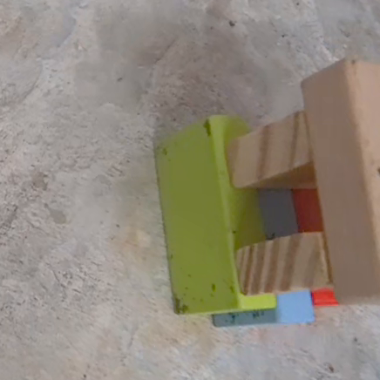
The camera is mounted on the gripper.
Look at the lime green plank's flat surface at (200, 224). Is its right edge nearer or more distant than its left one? nearer
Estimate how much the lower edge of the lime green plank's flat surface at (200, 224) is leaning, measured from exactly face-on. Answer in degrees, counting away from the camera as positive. -1
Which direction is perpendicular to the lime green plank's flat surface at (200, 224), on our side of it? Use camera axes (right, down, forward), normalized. [-0.74, -0.04, -0.67]
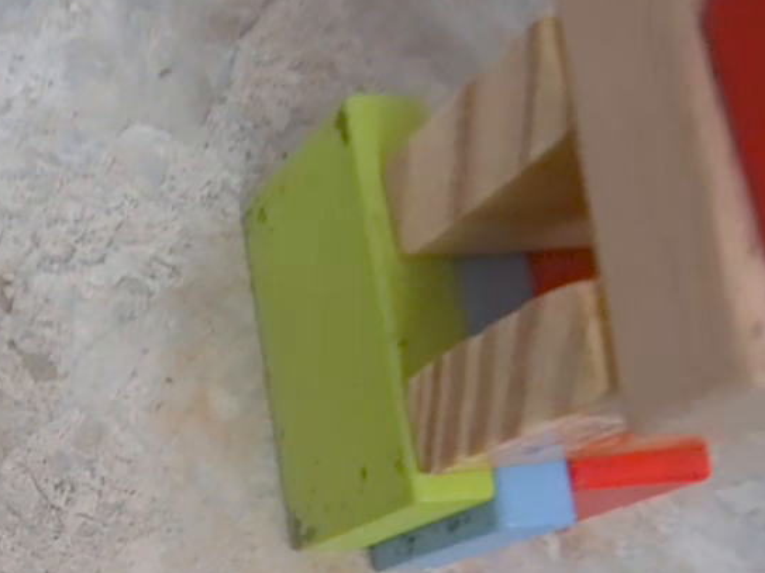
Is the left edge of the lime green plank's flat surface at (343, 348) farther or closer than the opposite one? farther
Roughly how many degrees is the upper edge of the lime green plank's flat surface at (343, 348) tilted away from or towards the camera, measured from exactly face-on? 4° away from the camera
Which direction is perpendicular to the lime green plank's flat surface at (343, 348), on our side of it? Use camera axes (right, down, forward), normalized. [-0.76, -0.07, -0.65]
